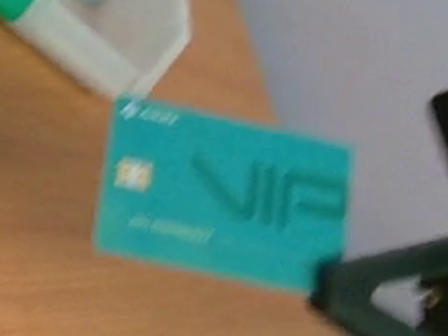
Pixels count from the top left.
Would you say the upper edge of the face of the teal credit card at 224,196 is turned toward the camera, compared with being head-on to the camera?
no
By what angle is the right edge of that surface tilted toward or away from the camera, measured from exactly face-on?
away from the camera by 28°
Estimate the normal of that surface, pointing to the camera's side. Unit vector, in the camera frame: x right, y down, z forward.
[0.45, -0.23, -0.86]
